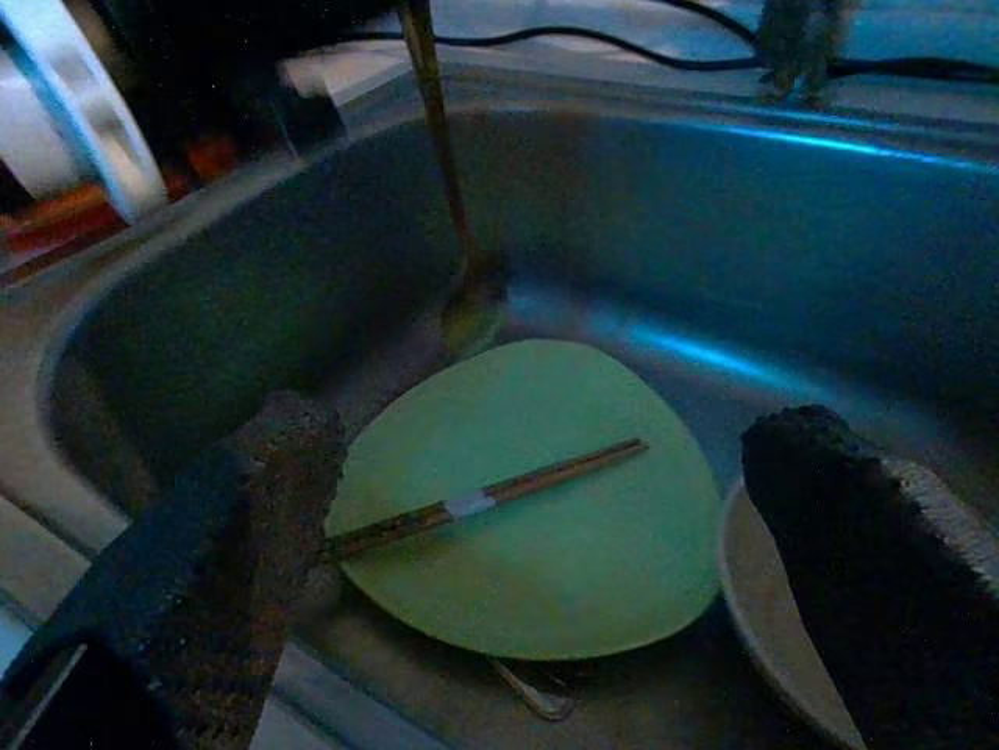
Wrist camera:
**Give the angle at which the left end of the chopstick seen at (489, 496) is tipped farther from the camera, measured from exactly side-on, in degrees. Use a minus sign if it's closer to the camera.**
-14

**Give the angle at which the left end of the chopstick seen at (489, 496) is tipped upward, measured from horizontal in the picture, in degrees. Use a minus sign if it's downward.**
-19

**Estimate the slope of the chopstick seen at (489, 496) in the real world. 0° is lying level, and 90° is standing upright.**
3 deg

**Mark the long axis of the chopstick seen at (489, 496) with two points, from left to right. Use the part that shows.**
(327, 552) and (646, 442)

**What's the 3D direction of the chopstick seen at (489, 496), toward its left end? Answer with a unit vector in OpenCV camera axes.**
[-0.92, 0.26, -0.29]

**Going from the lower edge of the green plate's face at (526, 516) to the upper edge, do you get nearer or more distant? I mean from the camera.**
More distant

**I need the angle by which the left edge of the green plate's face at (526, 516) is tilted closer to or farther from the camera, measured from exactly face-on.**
0 deg

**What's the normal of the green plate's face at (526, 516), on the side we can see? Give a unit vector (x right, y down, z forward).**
[-0.03, -0.71, -0.71]

